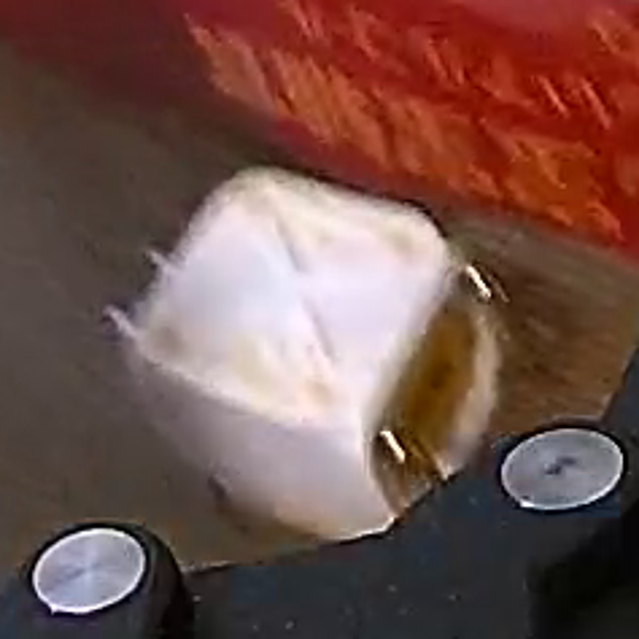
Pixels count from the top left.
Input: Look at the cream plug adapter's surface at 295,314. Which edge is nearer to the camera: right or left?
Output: Right
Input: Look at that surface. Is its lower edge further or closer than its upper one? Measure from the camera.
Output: Closer
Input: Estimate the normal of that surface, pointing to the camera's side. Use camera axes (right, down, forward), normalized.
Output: (-0.31, -0.59, -0.74)
